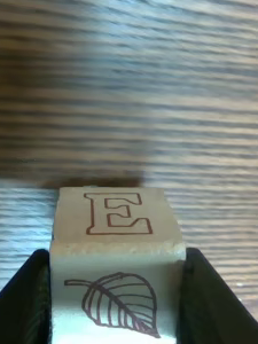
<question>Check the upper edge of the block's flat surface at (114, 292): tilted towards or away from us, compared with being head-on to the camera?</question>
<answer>Towards</answer>
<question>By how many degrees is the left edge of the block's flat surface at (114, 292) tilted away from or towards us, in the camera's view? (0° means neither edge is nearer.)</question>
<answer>Towards by 5°</answer>
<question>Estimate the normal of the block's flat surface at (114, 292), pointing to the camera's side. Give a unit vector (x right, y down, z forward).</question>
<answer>(0.11, 0.28, -0.95)</answer>
